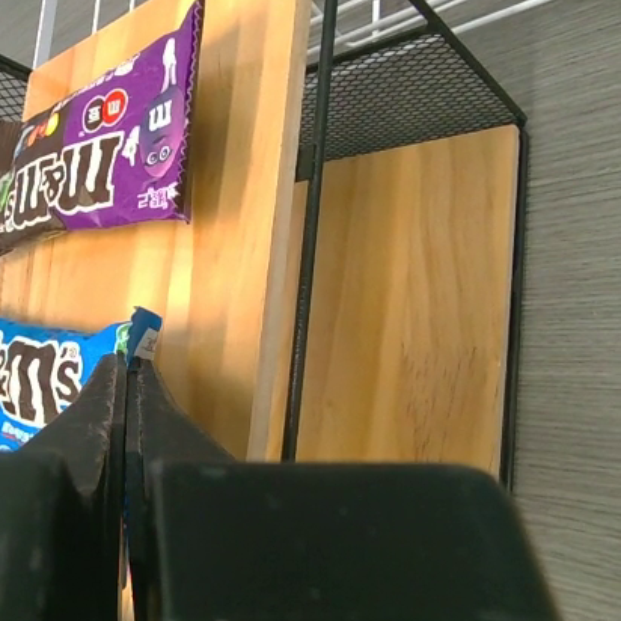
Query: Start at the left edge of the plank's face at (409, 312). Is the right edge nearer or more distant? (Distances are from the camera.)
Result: Nearer.
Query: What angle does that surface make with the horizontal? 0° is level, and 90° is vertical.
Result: 1°.
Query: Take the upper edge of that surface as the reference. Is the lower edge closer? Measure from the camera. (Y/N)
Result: Y
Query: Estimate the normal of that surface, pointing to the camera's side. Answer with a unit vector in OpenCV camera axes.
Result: (-0.53, -0.17, -0.83)
